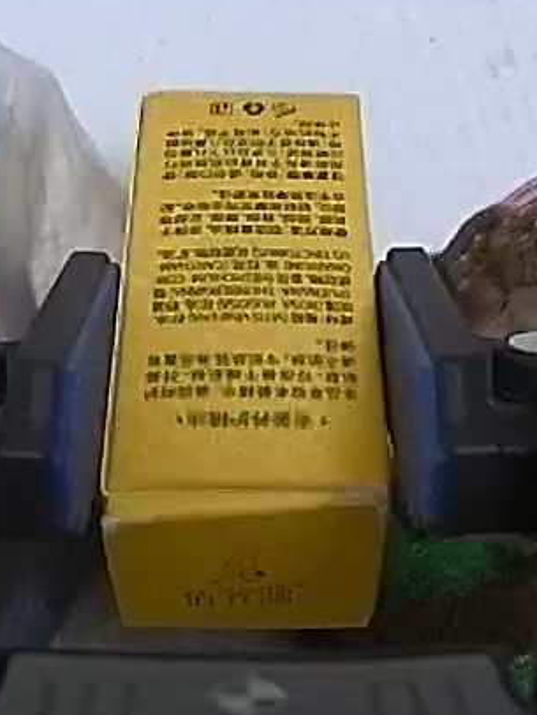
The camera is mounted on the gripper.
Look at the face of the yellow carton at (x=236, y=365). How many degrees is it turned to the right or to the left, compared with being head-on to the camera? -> 2° left.
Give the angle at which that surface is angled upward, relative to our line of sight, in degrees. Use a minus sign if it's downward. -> 38
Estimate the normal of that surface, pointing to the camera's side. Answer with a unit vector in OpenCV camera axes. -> [-0.01, -0.62, -0.78]
